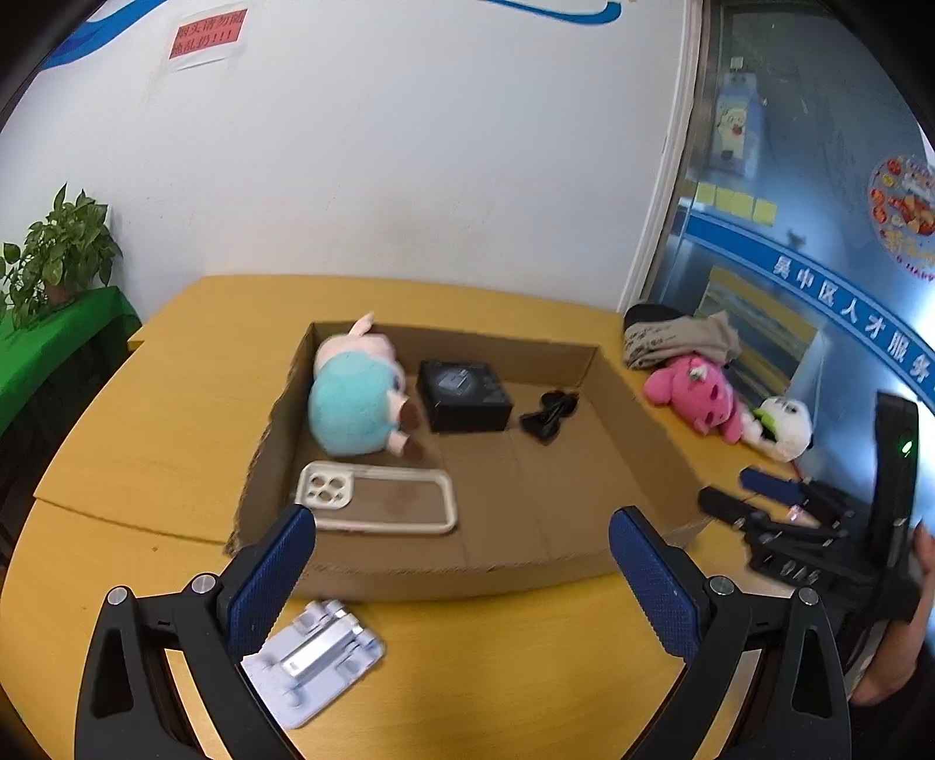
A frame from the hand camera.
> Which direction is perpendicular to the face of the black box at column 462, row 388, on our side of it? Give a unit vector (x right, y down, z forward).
(0.23, -0.82, -0.52)
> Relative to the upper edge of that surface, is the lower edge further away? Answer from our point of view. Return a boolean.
False
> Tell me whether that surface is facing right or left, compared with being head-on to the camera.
Right.
